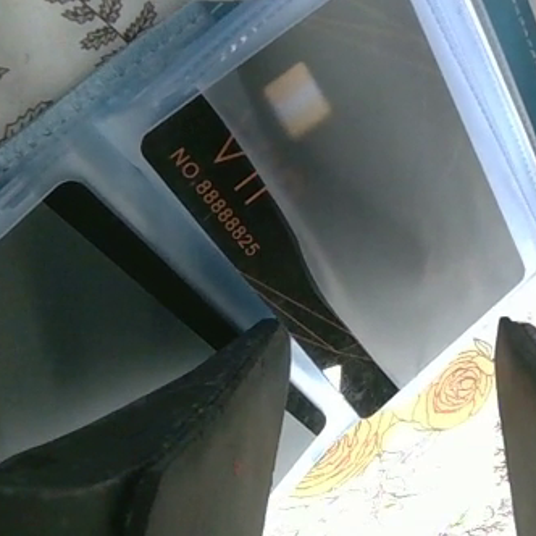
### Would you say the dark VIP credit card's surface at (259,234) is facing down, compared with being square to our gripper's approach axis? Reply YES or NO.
NO

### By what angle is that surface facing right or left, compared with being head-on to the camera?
21 degrees right

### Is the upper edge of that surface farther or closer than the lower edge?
closer

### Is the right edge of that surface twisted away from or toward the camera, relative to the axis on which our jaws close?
away

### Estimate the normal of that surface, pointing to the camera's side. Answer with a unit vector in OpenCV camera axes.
(0.33, 0.45, -0.83)

